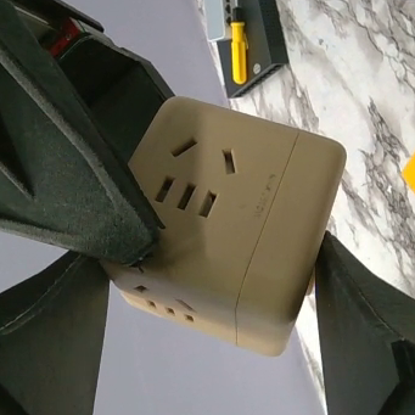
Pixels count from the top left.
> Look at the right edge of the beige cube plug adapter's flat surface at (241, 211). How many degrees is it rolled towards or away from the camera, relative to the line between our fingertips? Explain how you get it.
Normal (right, down, forward): (-0.13, -0.37, -0.92)
Line between the fingertips: (1.00, 0.00, -0.06)
Result: towards by 5 degrees
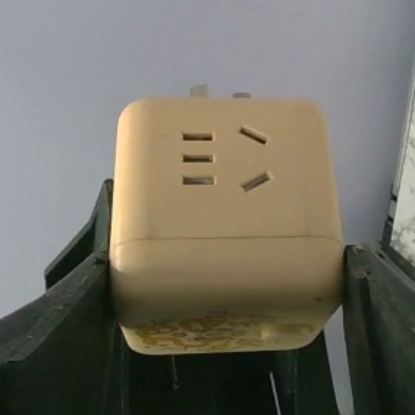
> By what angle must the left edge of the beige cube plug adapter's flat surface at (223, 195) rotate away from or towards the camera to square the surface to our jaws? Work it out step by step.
Normal (right, down, forward): (0.02, -0.45, -0.90)
Line between the fingertips: (0.99, -0.01, -0.11)
Result: turn it away from the camera by 7 degrees
